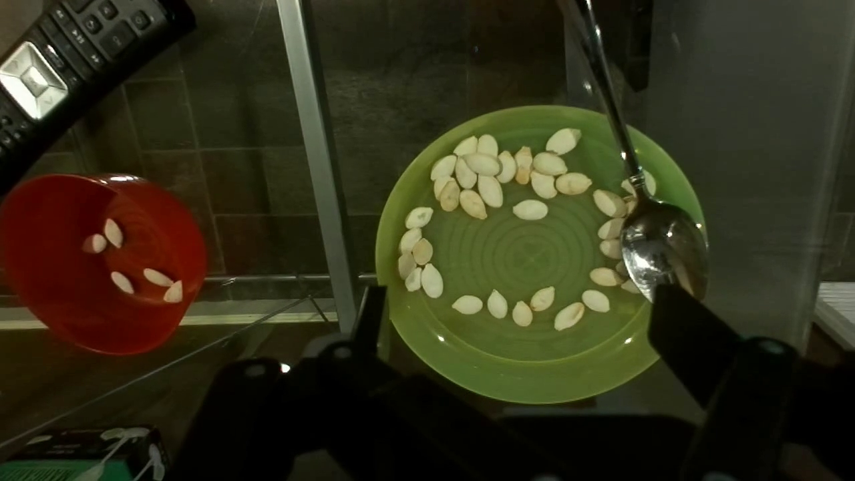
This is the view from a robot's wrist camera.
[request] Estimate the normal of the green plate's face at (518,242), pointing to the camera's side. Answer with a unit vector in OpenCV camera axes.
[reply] x=-0.16, y=0.38, z=-0.91
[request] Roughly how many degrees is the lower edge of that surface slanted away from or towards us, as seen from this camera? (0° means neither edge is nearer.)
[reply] away by 23°
